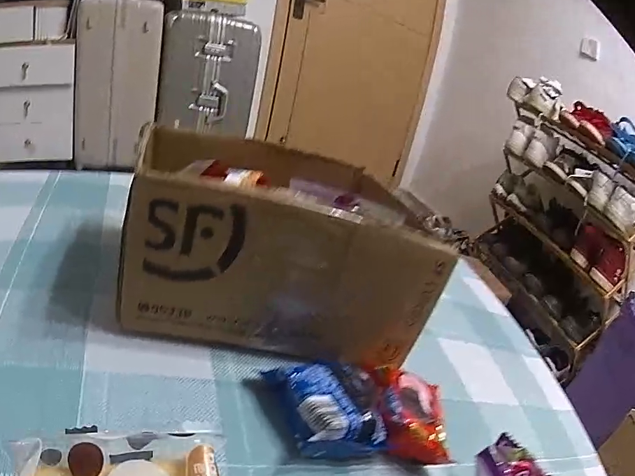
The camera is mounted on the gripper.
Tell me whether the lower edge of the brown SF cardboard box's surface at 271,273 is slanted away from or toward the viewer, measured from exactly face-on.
away
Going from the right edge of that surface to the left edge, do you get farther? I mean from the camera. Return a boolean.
false
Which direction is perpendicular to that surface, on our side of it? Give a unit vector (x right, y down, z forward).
(0.24, 0.42, -0.88)
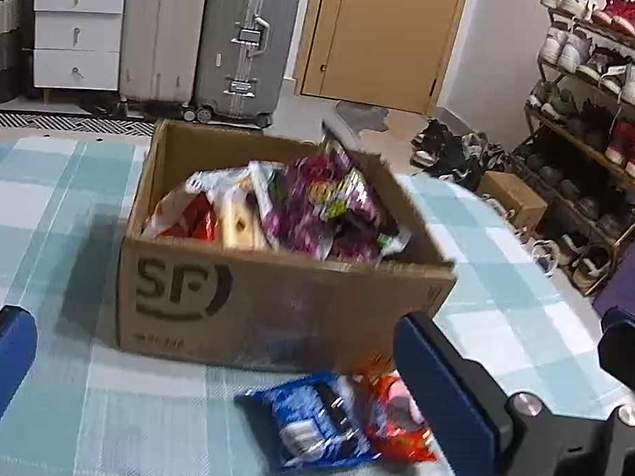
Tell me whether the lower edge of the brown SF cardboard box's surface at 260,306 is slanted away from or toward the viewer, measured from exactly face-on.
away
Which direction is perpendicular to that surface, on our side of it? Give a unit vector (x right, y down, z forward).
(0.15, 0.58, -0.80)
